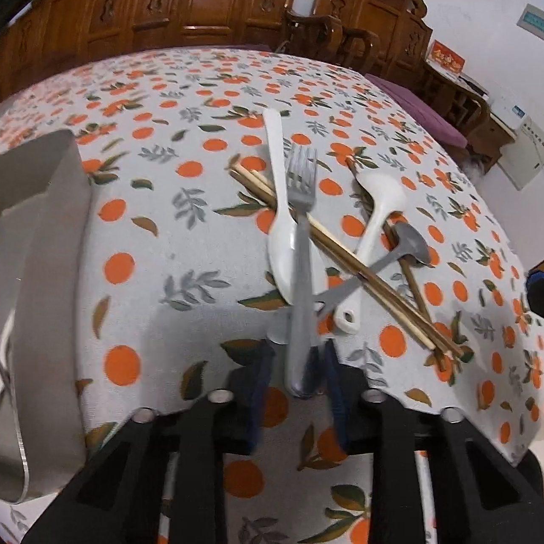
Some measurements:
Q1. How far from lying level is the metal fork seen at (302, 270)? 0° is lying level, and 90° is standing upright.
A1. 4 degrees

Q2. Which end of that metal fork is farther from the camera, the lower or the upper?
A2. upper

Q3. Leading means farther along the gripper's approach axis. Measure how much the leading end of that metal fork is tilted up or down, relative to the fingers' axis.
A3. 42 degrees up

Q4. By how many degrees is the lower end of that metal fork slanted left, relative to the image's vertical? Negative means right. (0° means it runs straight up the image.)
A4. 0

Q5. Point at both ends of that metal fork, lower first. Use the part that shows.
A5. (302, 397) and (302, 143)

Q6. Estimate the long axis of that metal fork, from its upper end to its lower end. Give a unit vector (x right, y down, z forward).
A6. [-0.07, 0.81, -0.58]

